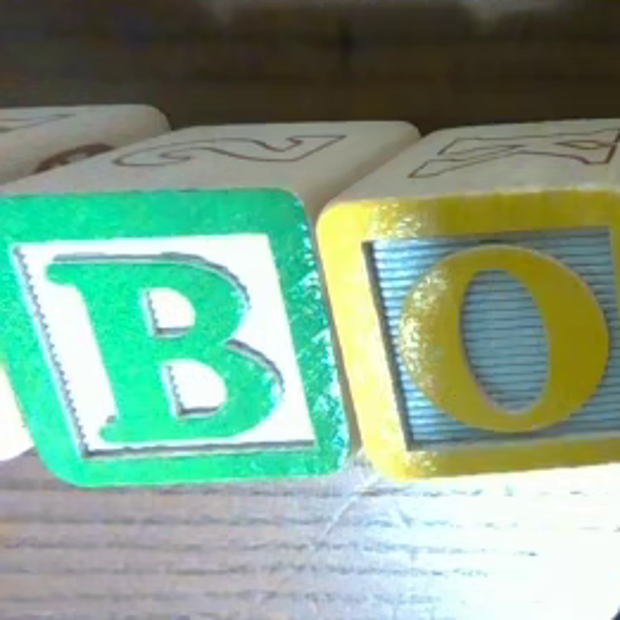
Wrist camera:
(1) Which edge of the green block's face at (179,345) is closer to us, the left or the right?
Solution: right
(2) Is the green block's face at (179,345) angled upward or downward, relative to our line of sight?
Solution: down
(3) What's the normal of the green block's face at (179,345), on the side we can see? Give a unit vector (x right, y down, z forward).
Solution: (-0.42, 0.40, -0.82)
